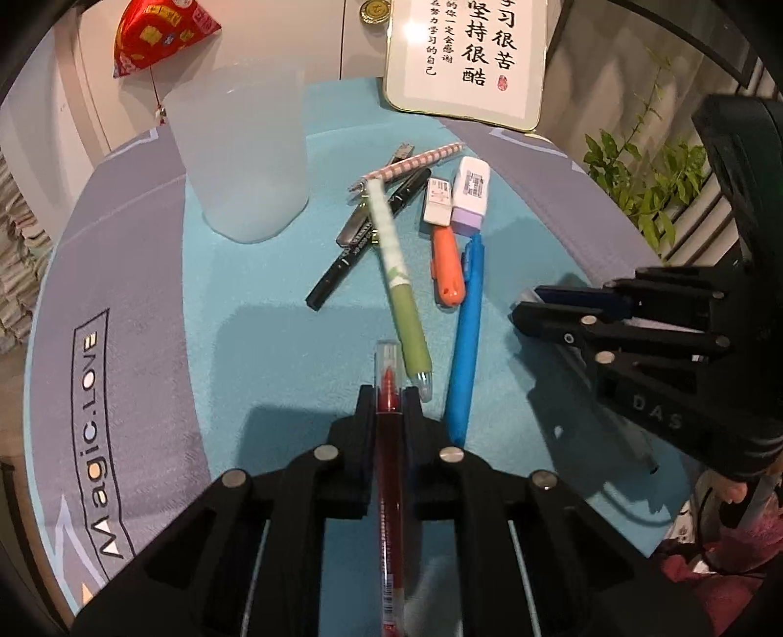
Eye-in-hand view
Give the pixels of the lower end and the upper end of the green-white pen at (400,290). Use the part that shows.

(427,401) and (371,179)

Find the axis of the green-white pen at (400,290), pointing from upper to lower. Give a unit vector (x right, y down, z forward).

(0.21, 0.91, -0.37)

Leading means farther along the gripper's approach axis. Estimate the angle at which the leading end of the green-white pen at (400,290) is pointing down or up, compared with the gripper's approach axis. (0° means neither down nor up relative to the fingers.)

53 degrees up

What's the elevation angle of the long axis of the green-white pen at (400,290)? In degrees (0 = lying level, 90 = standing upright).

5 degrees

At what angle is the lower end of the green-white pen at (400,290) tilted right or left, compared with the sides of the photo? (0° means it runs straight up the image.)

14 degrees right

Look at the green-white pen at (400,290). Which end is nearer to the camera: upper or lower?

the lower end

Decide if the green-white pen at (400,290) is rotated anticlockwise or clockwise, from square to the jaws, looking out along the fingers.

anticlockwise

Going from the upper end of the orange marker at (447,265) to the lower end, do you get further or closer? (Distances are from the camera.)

closer

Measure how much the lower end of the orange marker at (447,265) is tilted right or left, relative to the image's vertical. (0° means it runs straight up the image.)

8 degrees right

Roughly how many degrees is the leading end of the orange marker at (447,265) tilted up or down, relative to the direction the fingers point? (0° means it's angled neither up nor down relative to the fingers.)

45 degrees up

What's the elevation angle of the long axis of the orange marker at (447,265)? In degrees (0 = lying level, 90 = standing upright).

1 degree

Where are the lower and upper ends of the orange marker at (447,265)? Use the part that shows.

(452,306) and (440,224)

